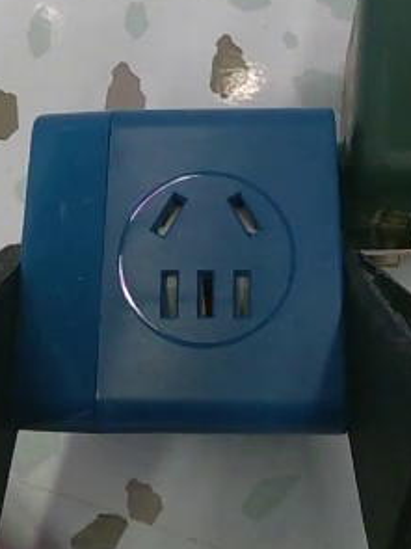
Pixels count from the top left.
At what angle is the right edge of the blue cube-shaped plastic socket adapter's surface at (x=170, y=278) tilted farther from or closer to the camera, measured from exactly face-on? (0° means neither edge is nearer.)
closer to the camera by 6°
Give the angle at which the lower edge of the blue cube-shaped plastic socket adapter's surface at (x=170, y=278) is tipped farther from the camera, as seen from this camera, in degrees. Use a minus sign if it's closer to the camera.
-9
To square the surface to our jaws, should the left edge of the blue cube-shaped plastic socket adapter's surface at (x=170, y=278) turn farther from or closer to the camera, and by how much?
turn it closer to the camera by 3°
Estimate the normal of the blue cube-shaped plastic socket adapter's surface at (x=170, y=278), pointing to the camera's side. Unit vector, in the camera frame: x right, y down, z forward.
[-0.06, -0.16, -0.98]
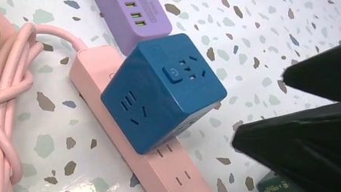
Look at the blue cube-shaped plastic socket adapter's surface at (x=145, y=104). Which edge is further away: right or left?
the left edge
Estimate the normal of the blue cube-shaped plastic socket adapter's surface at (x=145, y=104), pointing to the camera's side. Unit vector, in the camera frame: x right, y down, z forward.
[-0.54, 0.25, -0.81]
